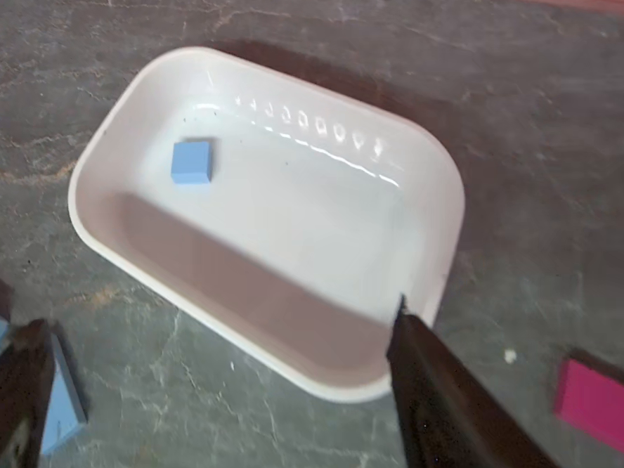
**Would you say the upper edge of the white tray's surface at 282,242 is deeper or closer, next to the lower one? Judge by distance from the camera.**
deeper

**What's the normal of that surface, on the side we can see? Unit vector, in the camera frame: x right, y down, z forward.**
x=-0.03, y=-0.32, z=-0.95

